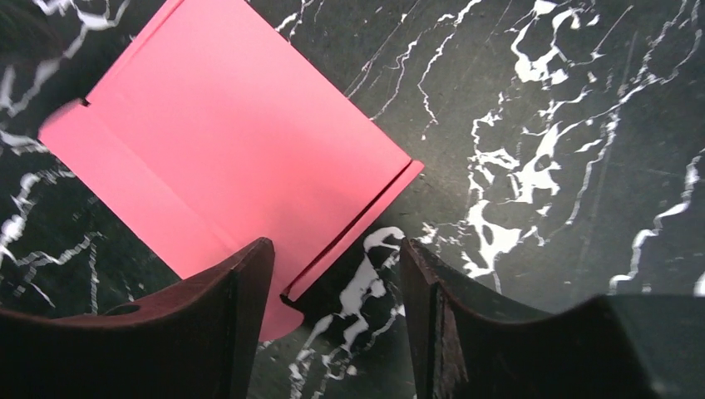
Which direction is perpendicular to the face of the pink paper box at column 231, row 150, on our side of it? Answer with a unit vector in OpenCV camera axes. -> [-0.05, 0.03, -1.00]
